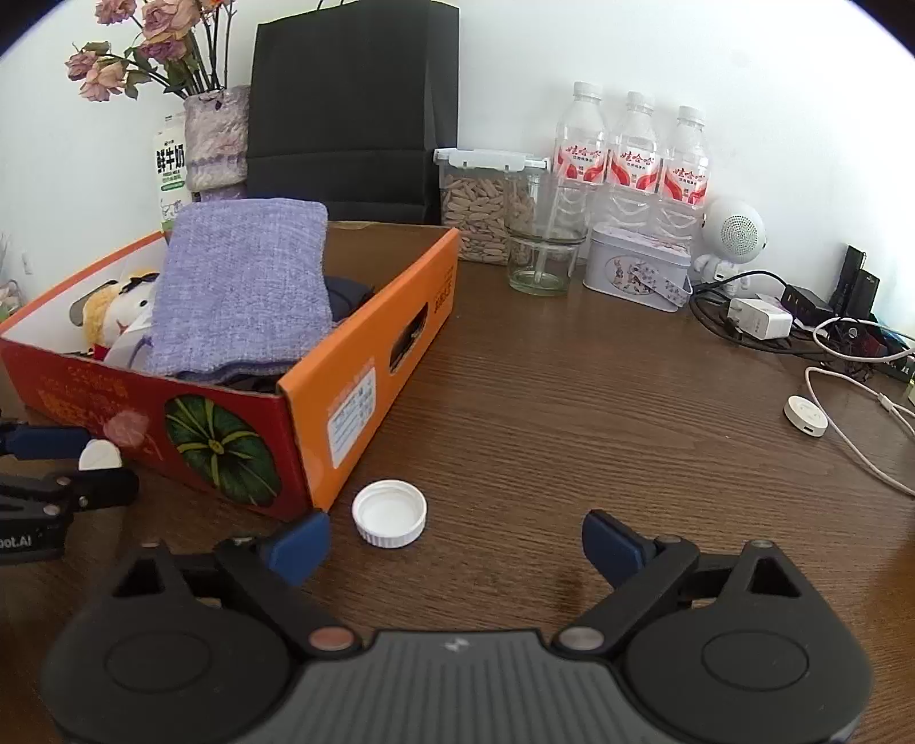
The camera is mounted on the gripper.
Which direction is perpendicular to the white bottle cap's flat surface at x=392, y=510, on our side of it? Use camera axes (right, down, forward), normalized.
x=0.03, y=-0.82, z=-0.57

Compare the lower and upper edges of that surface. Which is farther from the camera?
upper

